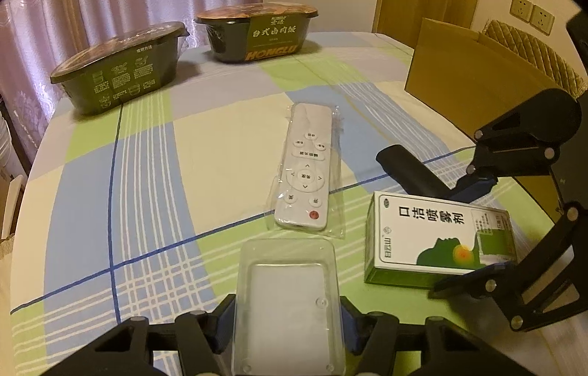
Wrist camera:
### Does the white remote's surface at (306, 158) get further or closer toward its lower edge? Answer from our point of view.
closer

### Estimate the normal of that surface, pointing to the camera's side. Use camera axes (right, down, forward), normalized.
x=0.08, y=-0.60, z=-0.80

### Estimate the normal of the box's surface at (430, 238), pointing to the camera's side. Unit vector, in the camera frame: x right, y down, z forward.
x=-0.10, y=-0.57, z=-0.81

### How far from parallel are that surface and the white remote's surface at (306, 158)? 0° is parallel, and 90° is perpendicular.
11°

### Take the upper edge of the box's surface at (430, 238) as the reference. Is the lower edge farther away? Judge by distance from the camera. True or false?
false

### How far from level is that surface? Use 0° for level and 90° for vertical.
13°

